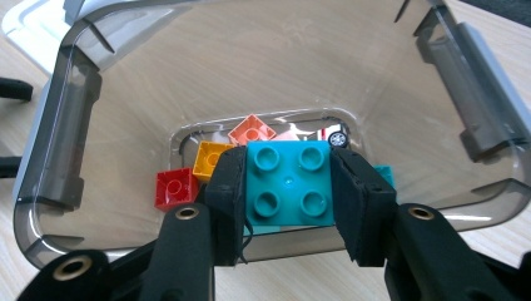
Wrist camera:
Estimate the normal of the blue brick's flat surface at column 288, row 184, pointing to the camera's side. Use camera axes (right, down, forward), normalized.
x=-0.09, y=-0.22, z=-0.97

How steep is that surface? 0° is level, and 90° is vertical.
12 degrees.

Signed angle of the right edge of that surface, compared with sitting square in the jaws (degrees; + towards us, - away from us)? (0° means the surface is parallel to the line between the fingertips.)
6

